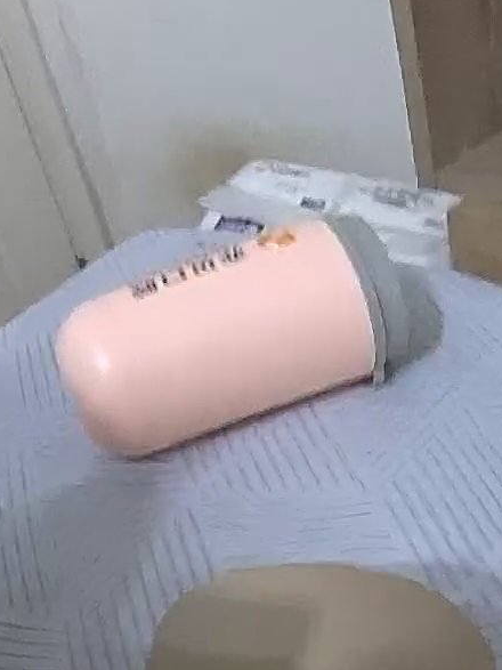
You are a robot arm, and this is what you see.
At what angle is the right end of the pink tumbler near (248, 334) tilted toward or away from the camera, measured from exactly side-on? away from the camera by 4 degrees
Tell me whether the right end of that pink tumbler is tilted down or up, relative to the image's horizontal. up
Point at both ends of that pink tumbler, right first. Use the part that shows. (429, 272) and (71, 408)
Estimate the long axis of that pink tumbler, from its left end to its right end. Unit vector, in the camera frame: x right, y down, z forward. (0.93, -0.36, 0.07)
